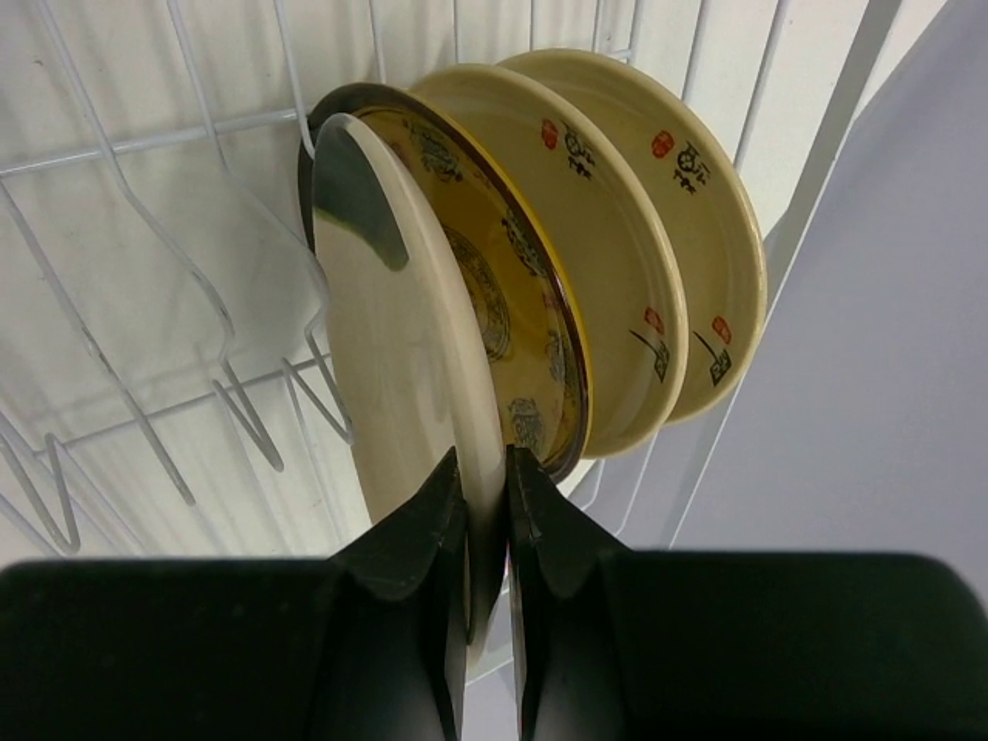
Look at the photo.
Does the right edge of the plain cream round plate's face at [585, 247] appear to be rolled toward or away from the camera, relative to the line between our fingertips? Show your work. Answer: Normal (right, down, forward): [-0.60, 0.45, -0.66]
Line between the fingertips: [1.00, -0.01, -0.01]
Result: Toward.
